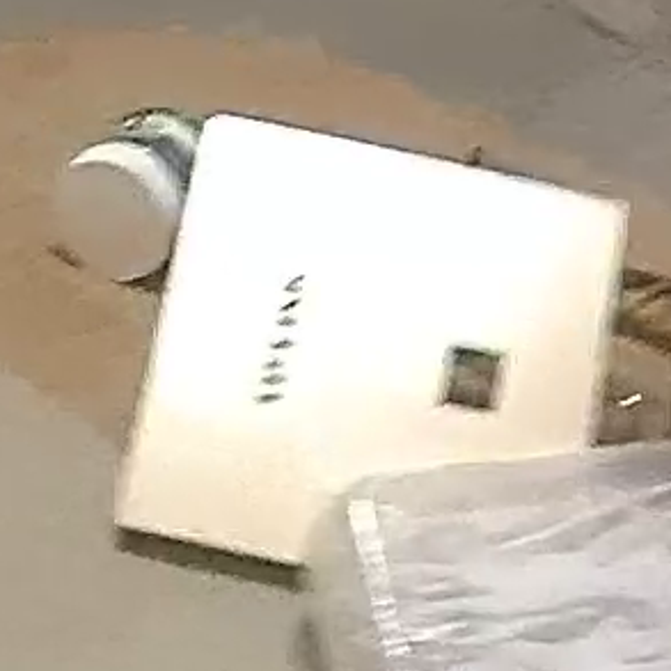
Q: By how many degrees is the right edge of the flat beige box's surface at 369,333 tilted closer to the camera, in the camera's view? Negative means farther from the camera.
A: -6
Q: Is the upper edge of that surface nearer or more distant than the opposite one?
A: More distant
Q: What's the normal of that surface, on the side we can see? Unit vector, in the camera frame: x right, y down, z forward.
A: [0.08, -0.28, -0.96]
